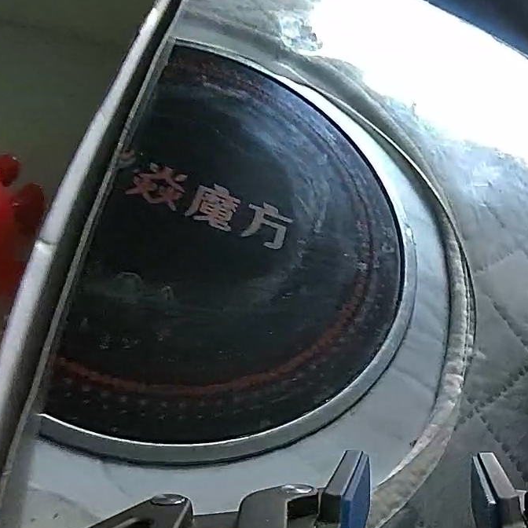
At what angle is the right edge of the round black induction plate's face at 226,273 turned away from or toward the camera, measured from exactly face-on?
Away by 18°.
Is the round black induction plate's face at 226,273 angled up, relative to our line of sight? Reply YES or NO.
YES
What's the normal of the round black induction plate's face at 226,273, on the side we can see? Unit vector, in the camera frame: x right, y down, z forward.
(0.31, -0.59, -0.75)
